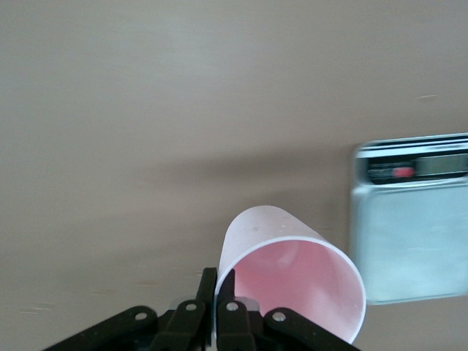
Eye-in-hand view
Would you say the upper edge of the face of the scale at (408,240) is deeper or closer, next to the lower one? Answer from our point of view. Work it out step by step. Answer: Normal (right, down, forward): x=0.06, y=0.22, z=-0.97
Result: closer
